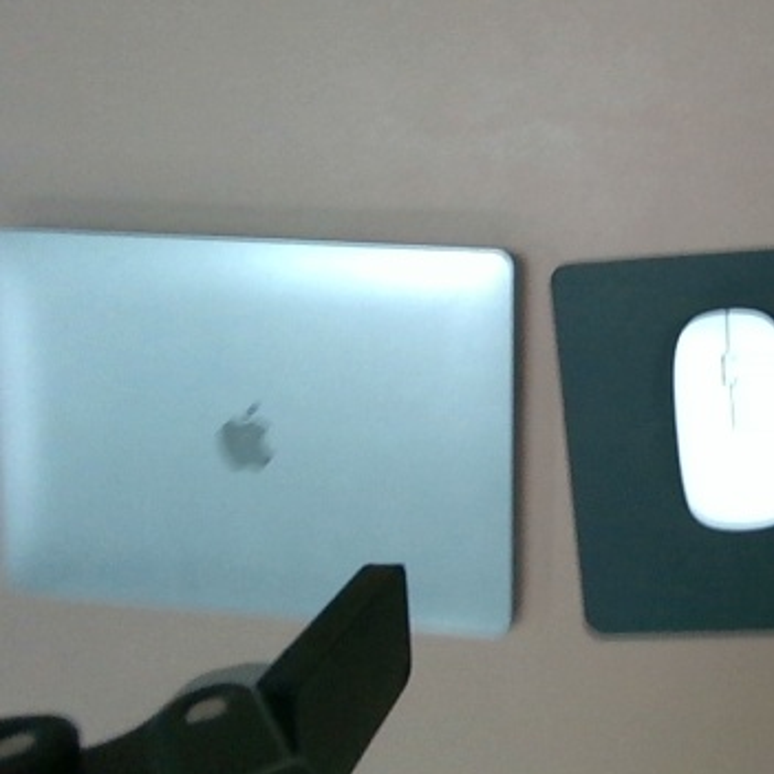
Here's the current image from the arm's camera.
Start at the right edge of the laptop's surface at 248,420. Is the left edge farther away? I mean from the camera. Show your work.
Normal (right, down, forward): (-0.44, 0.21, -0.87)
Result: yes
